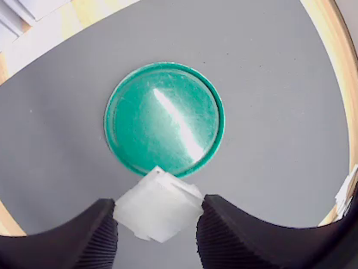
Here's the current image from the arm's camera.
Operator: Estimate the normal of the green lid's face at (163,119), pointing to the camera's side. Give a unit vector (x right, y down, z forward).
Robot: x=0.16, y=0.05, z=-0.99
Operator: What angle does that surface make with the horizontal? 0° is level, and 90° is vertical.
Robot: 0 deg.
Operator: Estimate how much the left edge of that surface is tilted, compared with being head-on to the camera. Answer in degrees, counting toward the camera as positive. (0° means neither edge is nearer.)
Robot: 6
